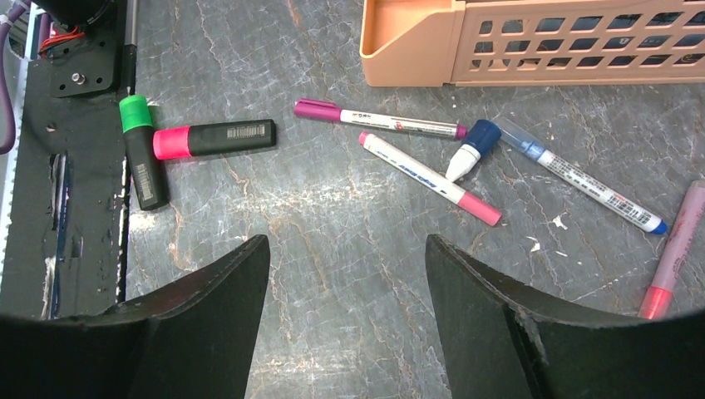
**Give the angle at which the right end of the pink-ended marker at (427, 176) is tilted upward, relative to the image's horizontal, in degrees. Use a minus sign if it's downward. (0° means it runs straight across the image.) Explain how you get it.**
Ends: right (497, 221); left (360, 134)
Result: -32

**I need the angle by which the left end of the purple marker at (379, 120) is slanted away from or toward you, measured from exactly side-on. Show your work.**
Ends: left (294, 108); right (466, 134)
Axis, right to left (right, down, forward): (-0.96, -0.19, 0.19)
Result: away from me by 10 degrees

